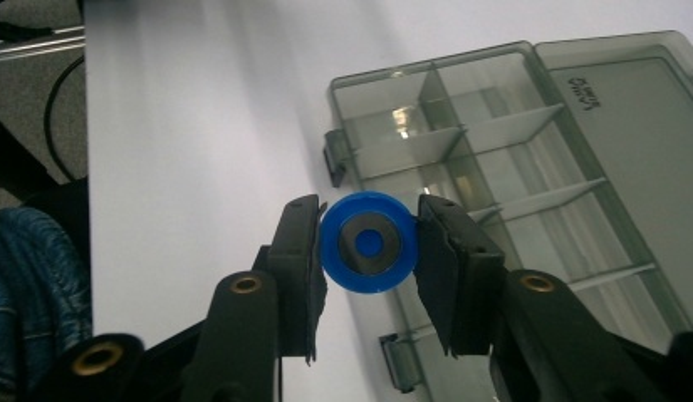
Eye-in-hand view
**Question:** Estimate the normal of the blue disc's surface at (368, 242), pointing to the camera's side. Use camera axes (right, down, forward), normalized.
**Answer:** [0.01, 0.06, -1.00]

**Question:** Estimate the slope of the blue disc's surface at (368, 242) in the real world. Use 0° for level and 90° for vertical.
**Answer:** 23°

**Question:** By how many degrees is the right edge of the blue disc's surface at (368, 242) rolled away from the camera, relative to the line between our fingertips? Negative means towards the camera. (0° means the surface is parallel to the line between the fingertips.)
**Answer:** -1

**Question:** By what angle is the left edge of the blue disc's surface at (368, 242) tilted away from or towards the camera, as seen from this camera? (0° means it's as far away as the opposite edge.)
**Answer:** 4° towards

